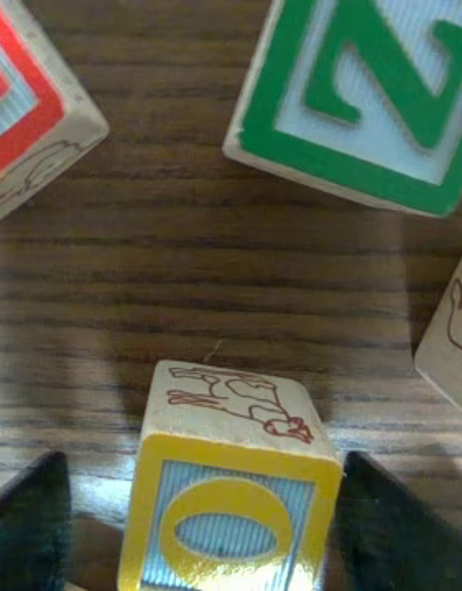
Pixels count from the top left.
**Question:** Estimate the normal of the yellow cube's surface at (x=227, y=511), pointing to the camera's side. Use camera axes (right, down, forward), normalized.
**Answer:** x=0.07, y=0.20, z=-0.98

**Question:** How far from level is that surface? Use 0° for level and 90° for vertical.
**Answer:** 1°.

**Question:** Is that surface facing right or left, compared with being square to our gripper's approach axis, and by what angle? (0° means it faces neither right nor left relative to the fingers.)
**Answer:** 1° right.

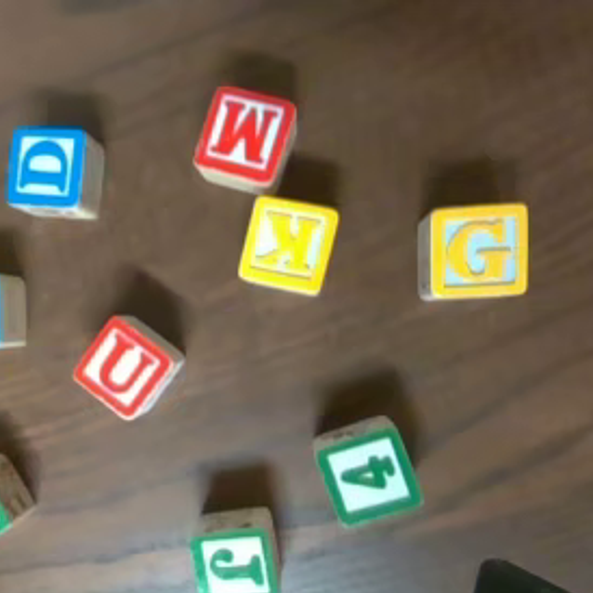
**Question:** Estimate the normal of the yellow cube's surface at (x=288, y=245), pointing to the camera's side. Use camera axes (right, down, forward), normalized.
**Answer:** x=-0.02, y=-0.04, z=-1.00

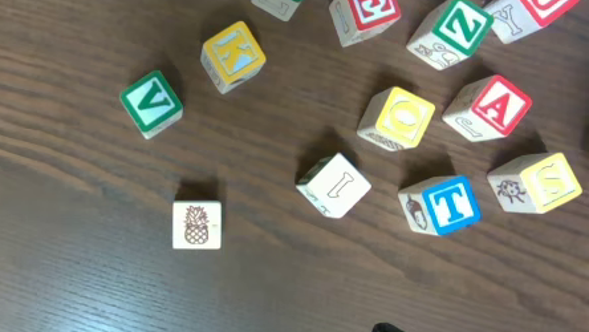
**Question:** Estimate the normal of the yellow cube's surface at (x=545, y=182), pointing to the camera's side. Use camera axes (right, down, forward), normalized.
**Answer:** x=0.26, y=-0.03, z=-0.97

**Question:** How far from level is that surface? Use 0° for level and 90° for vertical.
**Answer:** 2°.

